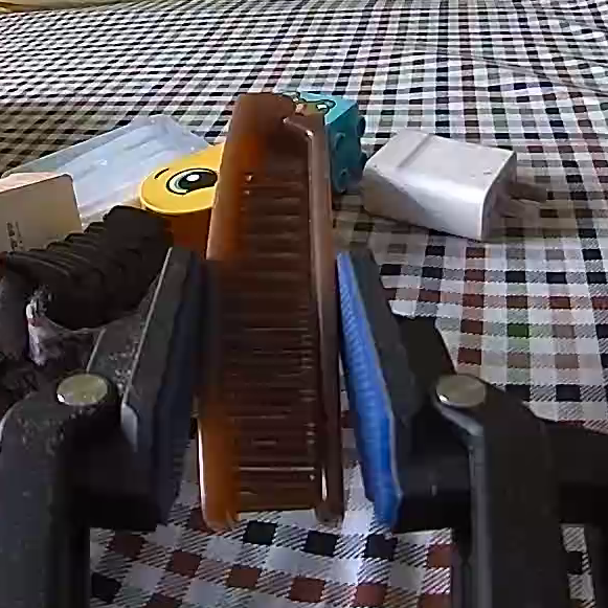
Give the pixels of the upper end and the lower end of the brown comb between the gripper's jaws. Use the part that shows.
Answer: [275, 93] and [270, 530]
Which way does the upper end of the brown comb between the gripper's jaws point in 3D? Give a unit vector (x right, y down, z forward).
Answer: (-0.02, -0.88, 0.48)
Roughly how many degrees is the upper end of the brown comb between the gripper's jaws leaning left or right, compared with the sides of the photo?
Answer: 1 deg right
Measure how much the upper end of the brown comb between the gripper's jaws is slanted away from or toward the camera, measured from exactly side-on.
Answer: 31 deg away from the camera
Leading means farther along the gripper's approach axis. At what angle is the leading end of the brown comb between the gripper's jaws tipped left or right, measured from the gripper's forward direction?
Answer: 1 deg right
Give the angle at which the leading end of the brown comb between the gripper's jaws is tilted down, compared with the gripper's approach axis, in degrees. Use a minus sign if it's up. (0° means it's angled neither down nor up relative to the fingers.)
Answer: -29
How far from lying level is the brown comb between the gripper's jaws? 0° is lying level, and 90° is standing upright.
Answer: 20 deg
